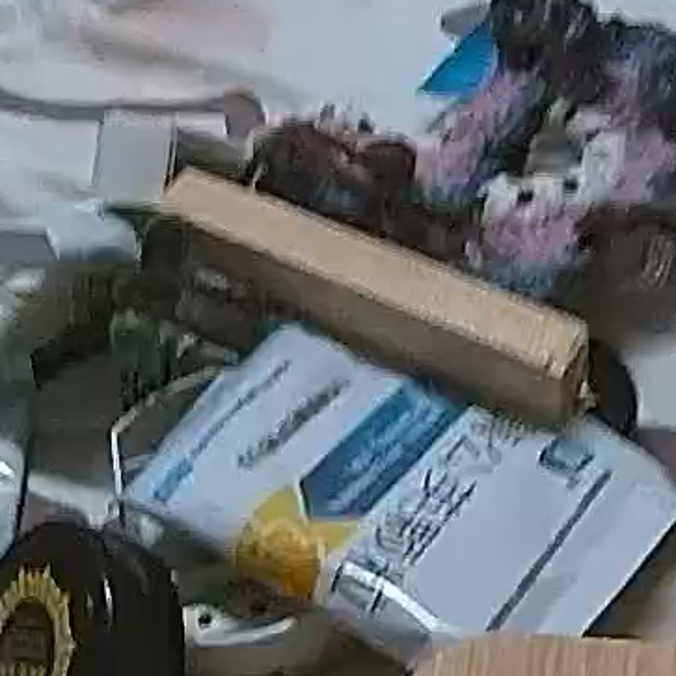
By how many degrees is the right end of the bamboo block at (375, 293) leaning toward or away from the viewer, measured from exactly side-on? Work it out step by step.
Ends: right (587, 396); left (164, 191)
Axis, left to right (right, down, forward): [0.82, 0.41, -0.39]
Result: Toward by 23°.
